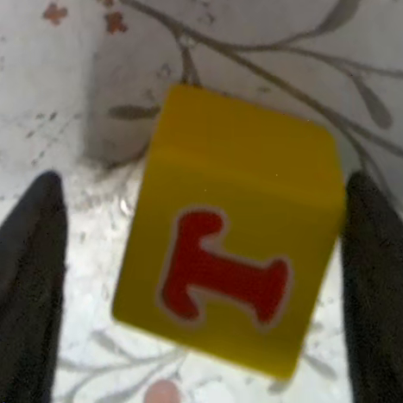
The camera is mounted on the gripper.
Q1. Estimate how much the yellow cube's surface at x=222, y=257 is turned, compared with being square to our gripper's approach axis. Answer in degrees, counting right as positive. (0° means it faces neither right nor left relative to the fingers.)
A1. -7

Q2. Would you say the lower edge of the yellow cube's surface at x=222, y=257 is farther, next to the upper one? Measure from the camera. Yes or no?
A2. yes

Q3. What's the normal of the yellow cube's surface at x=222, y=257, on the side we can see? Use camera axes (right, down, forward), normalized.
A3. [-0.11, 0.59, -0.80]

